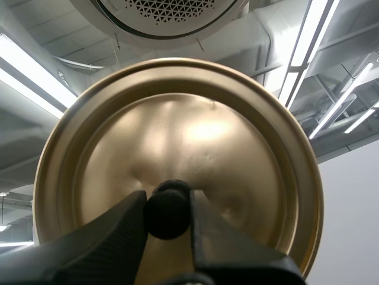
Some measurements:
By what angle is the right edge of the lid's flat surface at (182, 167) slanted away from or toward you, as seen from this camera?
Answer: 5° toward me
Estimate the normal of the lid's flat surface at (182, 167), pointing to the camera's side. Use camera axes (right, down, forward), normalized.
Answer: [-0.05, -0.07, -1.00]
